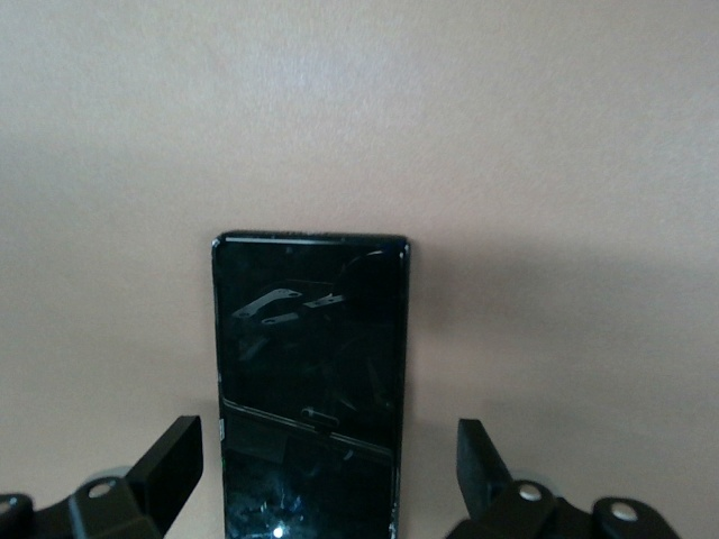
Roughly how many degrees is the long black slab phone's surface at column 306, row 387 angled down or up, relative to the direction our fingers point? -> 5° down
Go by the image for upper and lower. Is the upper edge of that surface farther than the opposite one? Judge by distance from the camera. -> no
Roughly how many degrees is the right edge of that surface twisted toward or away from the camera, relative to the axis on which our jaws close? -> 6° toward
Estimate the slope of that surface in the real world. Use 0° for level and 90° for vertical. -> 2°
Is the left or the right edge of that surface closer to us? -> right
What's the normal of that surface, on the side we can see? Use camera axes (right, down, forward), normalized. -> [-0.10, 0.20, -0.97]
